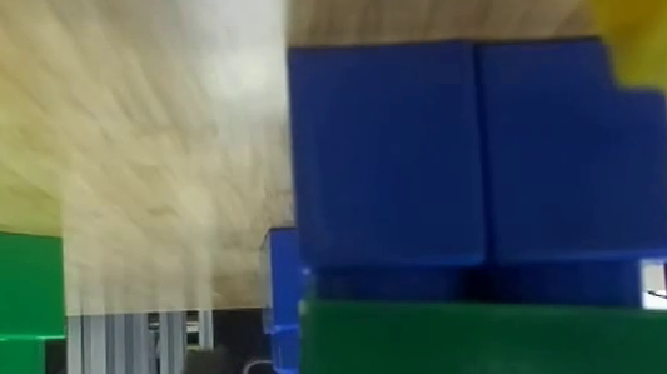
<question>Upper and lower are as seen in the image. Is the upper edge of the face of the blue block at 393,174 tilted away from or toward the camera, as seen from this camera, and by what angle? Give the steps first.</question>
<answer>Normal (right, down, forward): x=-0.05, y=-0.18, z=-0.98
Result: 11 deg away.</answer>
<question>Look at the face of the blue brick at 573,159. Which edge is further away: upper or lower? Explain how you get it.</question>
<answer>Normal (right, down, forward): x=-0.08, y=-0.20, z=-0.98
Result: Upper.</answer>
